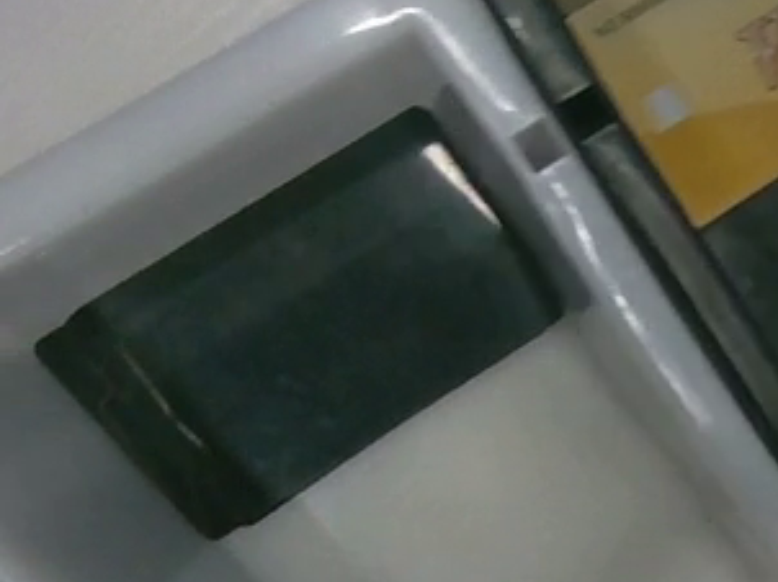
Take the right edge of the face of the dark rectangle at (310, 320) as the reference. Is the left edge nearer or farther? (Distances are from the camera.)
Farther
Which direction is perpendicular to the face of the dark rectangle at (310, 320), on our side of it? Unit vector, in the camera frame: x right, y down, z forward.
x=-0.09, y=0.10, z=-0.99
